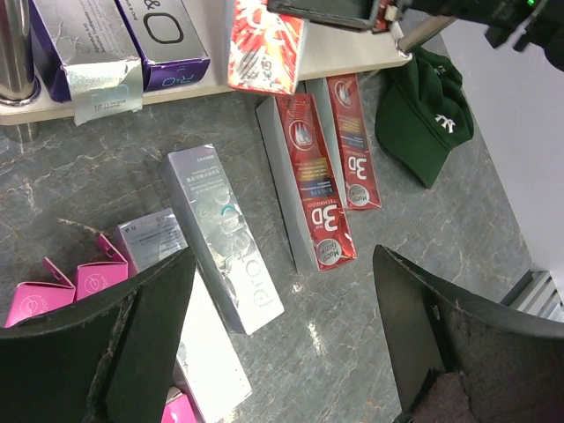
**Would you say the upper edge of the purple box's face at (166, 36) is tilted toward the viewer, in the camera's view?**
Nope.

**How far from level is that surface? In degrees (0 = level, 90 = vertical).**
1°.

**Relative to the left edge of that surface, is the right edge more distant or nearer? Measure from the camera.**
More distant.

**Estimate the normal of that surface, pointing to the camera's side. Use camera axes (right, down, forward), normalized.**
x=0.56, y=-0.23, z=-0.80

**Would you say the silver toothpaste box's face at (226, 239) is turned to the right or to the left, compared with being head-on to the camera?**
Right.

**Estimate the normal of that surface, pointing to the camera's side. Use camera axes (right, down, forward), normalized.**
x=0.53, y=-0.23, z=-0.81

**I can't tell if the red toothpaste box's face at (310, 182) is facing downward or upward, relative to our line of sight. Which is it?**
Up.

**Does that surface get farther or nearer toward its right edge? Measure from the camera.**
Farther.

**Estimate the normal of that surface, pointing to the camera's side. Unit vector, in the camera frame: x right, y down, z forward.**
x=0.53, y=-0.20, z=-0.83

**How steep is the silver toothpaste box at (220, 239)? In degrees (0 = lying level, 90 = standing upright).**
0°.

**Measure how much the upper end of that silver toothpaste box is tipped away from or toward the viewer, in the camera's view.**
0°.

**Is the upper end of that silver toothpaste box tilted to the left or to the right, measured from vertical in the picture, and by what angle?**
Left by 23°.

